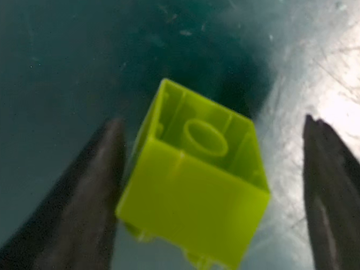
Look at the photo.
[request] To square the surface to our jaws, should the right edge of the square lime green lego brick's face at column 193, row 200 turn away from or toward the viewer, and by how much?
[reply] Turn it 4 degrees toward the viewer.
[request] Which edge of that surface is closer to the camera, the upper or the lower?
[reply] Upper.
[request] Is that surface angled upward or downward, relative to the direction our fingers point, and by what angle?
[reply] 26 degrees up.
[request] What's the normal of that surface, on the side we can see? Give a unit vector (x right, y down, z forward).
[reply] x=-0.03, y=0.46, z=-0.89
